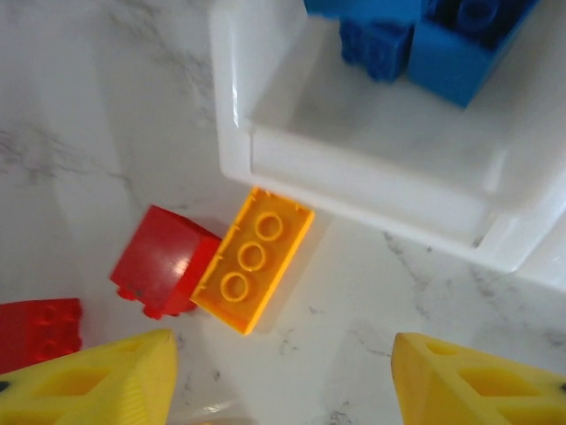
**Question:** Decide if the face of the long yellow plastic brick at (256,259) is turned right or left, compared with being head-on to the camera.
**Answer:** Left

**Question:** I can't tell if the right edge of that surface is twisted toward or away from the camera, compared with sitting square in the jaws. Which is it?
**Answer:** Toward

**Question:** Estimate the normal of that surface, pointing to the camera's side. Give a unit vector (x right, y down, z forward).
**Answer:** [-0.23, -0.17, -0.96]

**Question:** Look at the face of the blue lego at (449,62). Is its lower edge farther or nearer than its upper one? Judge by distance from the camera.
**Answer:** Farther

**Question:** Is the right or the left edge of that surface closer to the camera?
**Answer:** Right

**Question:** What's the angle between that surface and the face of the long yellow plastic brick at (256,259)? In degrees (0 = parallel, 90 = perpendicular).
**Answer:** 90 deg

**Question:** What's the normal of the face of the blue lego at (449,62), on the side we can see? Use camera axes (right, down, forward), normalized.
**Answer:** [-0.52, 0.85, -0.03]

